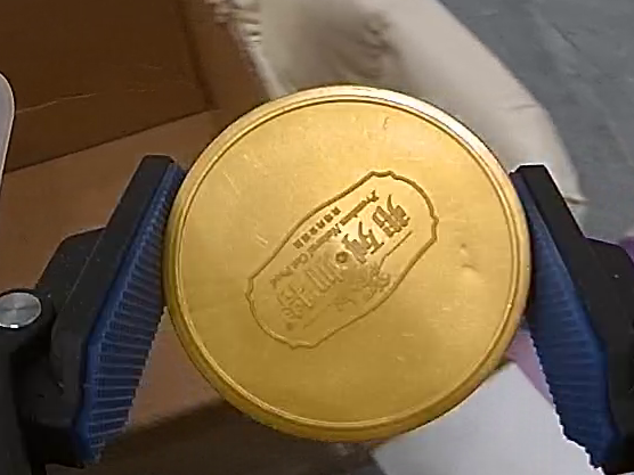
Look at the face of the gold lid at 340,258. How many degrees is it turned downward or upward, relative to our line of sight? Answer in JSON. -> {"direction": "up", "degrees": 4}
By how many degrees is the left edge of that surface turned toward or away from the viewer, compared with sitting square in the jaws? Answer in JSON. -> {"direction": "away", "degrees": 9}
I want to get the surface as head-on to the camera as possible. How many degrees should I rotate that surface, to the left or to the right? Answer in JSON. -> {"turn": "right", "degrees": 8}
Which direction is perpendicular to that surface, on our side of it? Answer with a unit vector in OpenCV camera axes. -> [-0.17, -0.10, -0.98]
